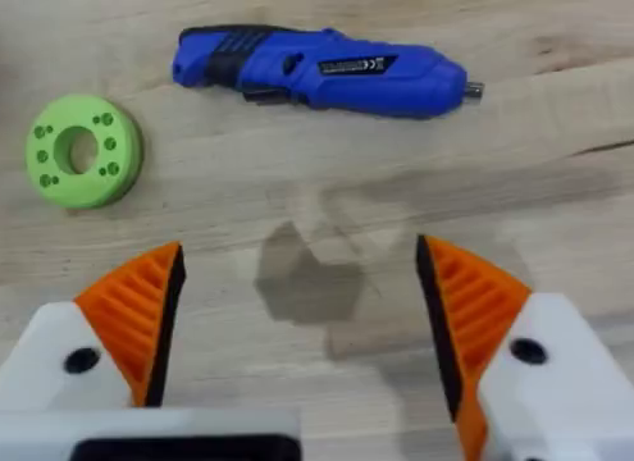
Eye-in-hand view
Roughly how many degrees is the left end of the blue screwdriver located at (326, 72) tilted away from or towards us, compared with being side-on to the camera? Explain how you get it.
Ends: left (173, 47); right (481, 97)
Axis, right to left (right, down, forward): x=-0.96, y=-0.23, z=0.15
Result: Away by 13°

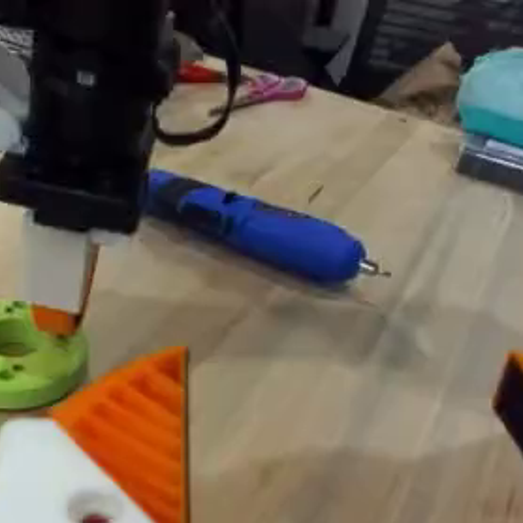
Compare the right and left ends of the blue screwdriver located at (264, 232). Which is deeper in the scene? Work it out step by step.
Ends: right (387, 278); left (144, 186)
Axis, left to right (right, down, forward): x=0.89, y=0.36, z=-0.28
Result: Left

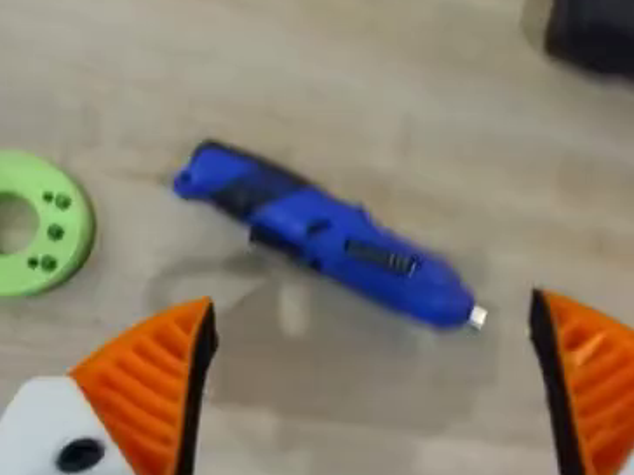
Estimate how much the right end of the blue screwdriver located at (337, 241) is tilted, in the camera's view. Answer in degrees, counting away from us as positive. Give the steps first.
Ends: right (482, 323); left (188, 155)
Axis, left to right (right, down, forward): x=0.87, y=0.50, z=-0.01
Result: 1

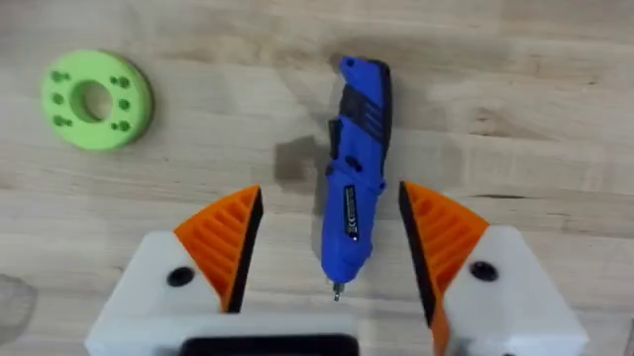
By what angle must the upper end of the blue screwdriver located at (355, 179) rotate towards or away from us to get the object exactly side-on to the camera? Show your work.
Ends: upper (371, 58); lower (338, 300)
Axis, lower to upper (right, down, forward): x=0.12, y=-0.98, z=-0.15
Result: Turn it away from us by 9°

